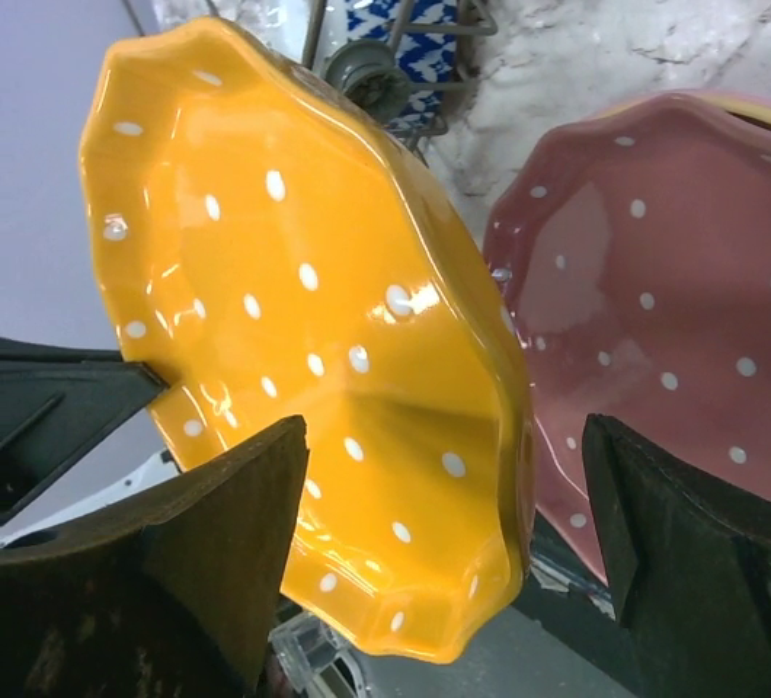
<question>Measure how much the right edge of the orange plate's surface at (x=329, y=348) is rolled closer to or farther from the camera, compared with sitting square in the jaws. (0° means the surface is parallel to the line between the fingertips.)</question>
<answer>closer to the camera by 38 deg</answer>
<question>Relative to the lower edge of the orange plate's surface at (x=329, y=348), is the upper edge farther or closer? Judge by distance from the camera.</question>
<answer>closer</answer>
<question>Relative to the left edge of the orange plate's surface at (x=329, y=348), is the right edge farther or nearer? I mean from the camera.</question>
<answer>nearer</answer>
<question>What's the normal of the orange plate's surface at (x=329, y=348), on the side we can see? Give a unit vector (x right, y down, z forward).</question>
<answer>[-0.72, 0.35, -0.60]</answer>
